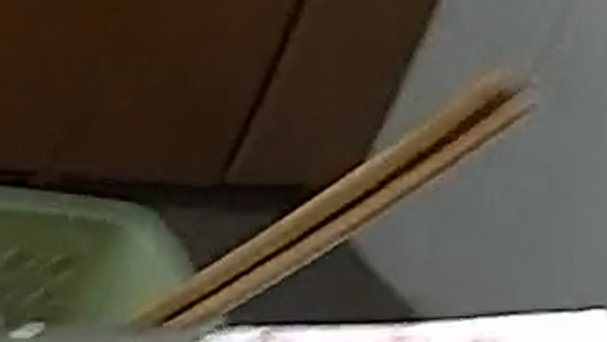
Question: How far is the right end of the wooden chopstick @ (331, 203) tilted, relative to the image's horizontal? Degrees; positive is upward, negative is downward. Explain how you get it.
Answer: Ends: right (519, 69); left (132, 325)
Result: 34

